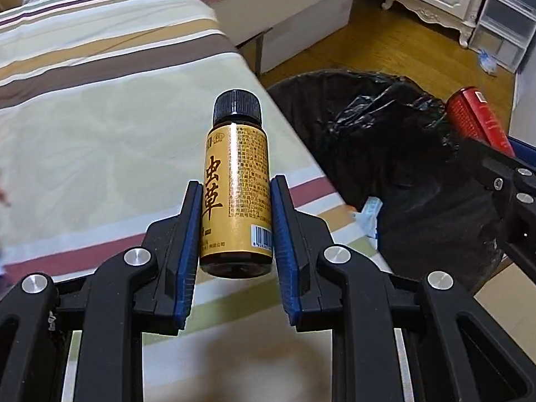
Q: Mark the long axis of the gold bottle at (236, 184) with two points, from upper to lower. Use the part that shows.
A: (237, 89) and (235, 278)
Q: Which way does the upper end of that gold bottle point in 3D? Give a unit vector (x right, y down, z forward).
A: [-0.04, -0.90, 0.43]
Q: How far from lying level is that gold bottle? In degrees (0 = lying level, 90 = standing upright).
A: 5 degrees
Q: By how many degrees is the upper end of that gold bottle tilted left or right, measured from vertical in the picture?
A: right by 1 degree
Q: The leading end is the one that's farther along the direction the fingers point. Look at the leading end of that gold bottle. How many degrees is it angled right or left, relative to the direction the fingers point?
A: right by 1 degree
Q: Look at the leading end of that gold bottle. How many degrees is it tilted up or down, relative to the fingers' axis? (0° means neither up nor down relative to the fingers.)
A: up by 33 degrees
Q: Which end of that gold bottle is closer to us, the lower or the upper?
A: lower
